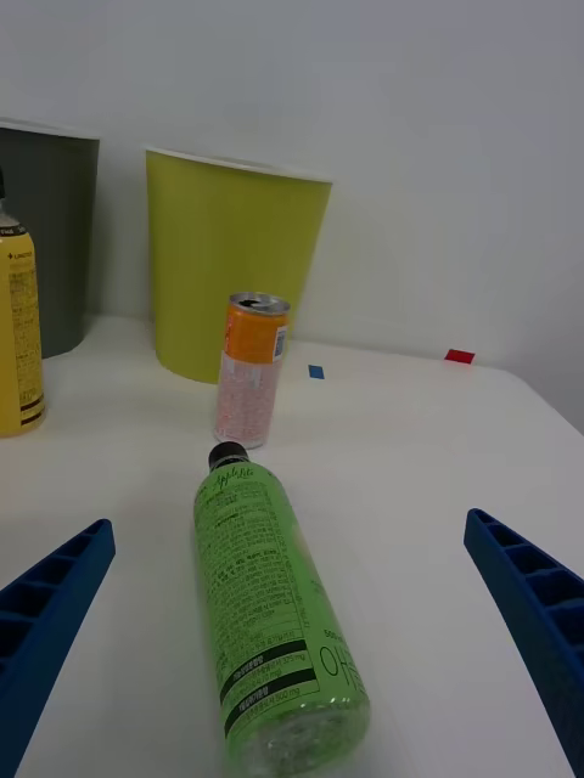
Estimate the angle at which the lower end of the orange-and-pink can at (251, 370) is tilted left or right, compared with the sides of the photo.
8° left.
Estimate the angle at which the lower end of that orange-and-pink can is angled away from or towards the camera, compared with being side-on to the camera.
26° away from the camera.
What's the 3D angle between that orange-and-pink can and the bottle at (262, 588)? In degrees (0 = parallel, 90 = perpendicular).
89°.
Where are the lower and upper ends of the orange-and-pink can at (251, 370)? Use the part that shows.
(240, 447) and (262, 293)
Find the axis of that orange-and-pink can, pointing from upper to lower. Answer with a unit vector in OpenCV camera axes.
(-0.17, 0.87, 0.45)
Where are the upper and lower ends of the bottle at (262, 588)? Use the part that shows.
(227, 442) and (306, 771)
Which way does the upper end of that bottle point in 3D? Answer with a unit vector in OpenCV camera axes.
(-0.25, -0.50, 0.83)
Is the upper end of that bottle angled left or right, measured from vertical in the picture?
Left.
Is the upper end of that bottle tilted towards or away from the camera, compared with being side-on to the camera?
Away from the camera.
